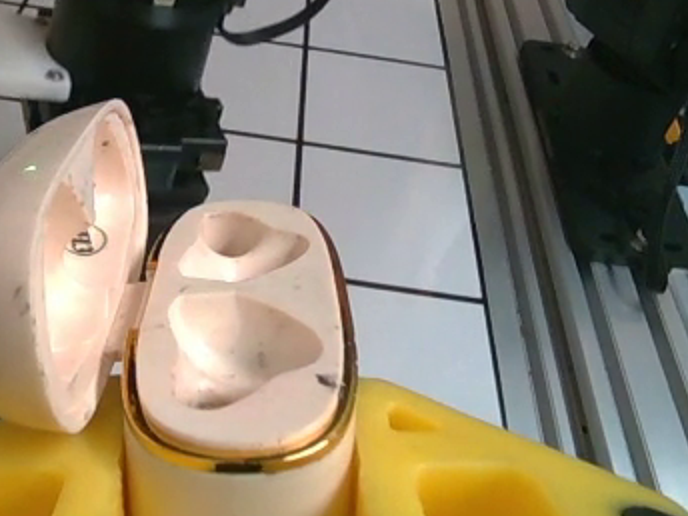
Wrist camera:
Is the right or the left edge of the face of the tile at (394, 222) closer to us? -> Left.
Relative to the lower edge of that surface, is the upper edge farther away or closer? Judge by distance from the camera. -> Farther away.
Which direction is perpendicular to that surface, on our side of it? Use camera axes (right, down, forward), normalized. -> x=0.21, y=-0.63, z=-0.75
